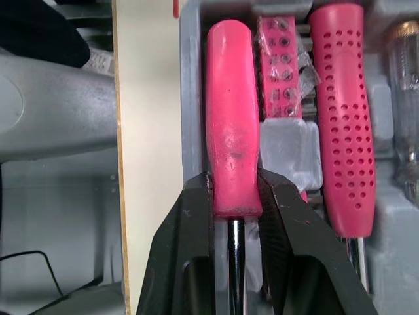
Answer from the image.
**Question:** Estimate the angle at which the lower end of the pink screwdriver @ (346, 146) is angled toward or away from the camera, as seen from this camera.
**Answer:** Toward the camera by 4 degrees.

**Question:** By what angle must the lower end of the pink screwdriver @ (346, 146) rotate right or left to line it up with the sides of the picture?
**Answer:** Turn it left by 3 degrees.

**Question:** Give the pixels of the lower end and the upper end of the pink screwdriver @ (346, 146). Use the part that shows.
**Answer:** (353, 288) and (337, 2)

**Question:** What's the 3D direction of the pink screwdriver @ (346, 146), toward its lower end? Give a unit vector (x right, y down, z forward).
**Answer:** (0.04, 1.00, -0.04)

